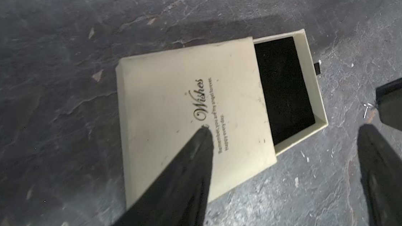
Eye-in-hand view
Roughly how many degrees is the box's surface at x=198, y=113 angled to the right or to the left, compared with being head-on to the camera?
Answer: right by 18 degrees
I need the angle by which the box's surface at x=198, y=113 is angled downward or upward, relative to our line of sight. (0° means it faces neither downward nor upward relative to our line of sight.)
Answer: down by 1 degree
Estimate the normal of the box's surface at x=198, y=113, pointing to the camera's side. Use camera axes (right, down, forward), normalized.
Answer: x=0.32, y=0.01, z=-0.95
